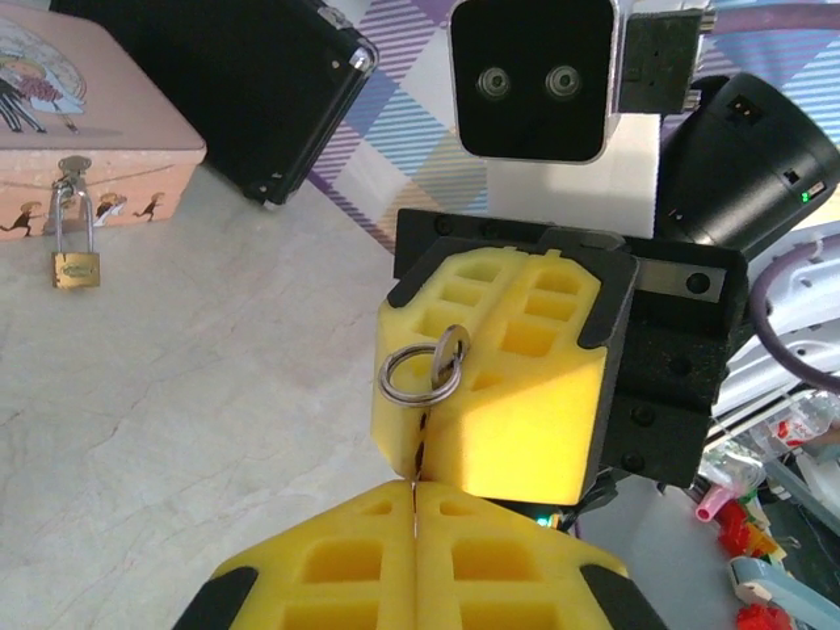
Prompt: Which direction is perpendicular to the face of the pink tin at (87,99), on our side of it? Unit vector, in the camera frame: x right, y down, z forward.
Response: (0.59, -0.62, -0.52)

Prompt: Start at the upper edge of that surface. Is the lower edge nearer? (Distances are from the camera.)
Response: Yes

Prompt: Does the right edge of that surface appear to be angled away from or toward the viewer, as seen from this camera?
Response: Away from the viewer

